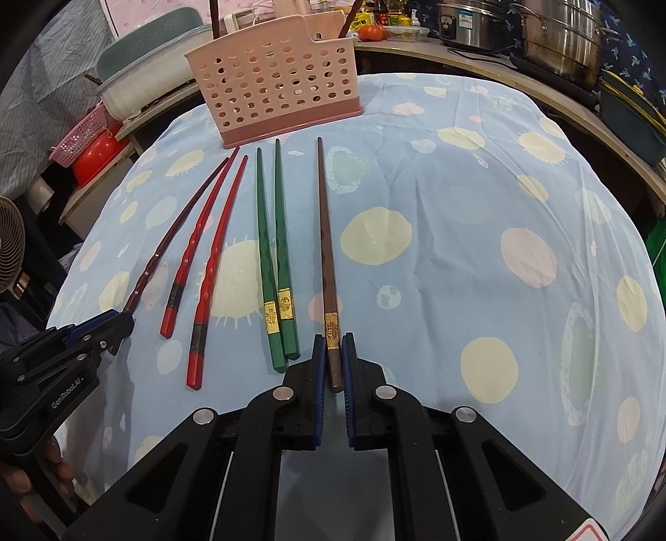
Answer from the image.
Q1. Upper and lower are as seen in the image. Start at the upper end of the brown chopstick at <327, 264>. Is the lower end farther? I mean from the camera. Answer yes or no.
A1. No.

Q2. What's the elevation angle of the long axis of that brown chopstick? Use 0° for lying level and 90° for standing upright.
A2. 1 degree.

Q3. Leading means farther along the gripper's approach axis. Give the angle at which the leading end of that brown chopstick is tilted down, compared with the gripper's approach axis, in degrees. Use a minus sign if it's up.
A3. -41

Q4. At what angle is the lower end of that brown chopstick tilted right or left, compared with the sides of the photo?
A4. 4 degrees right.

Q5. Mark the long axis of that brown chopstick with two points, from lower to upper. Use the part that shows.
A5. <337, 392> and <319, 137>

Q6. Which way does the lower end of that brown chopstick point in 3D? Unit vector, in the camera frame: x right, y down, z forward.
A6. [0.07, 0.81, -0.58]

